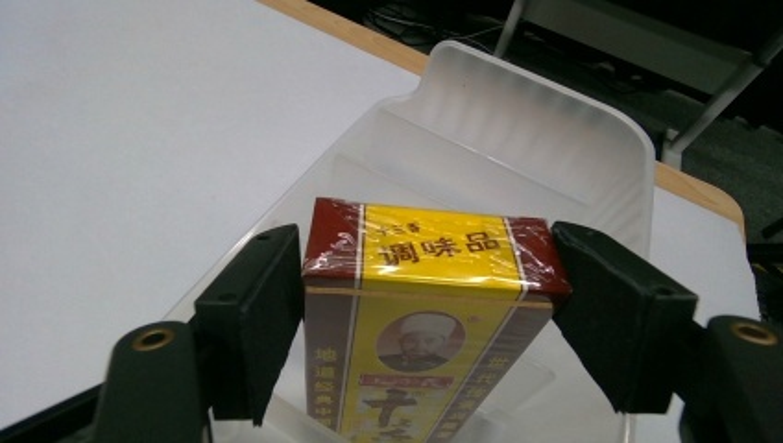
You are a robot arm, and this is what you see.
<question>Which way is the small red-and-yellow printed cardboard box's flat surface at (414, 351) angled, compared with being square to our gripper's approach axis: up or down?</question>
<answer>Down.</answer>
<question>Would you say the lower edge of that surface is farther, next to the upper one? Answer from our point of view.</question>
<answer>Yes.</answer>
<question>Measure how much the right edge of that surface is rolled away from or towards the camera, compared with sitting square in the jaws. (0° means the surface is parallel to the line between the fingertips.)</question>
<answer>1 deg away from the camera.</answer>
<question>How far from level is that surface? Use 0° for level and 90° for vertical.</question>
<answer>81 deg.</answer>
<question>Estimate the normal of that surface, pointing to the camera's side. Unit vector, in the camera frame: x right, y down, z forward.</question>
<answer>x=0.01, y=0.69, z=-0.72</answer>
